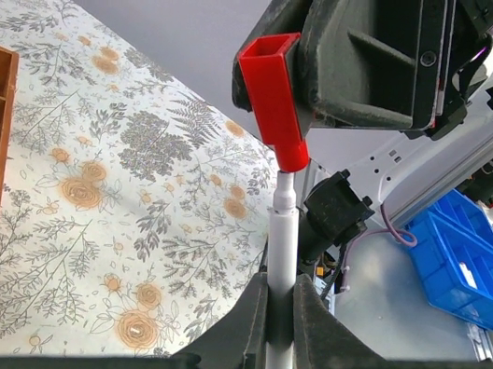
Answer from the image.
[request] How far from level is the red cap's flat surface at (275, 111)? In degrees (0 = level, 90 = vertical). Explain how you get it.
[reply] Normal (right, down, forward): [-0.32, 0.64, -0.70]
Up: [0.56, -0.64, -0.52]
Result: 77°.
